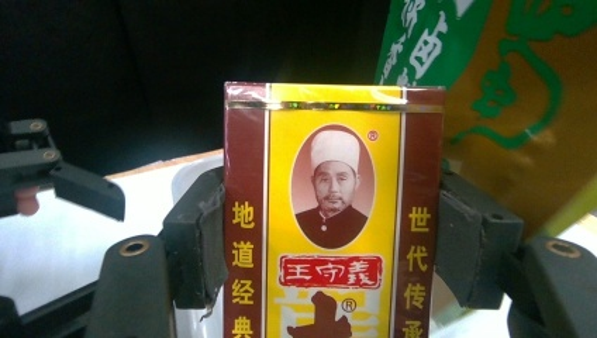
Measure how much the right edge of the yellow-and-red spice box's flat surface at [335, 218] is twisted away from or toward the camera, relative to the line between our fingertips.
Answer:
0°.
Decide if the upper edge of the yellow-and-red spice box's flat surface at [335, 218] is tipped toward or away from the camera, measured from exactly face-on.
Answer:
Toward the camera.
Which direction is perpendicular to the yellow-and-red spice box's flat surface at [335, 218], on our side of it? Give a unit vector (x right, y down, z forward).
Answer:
(0.01, 0.08, -1.00)
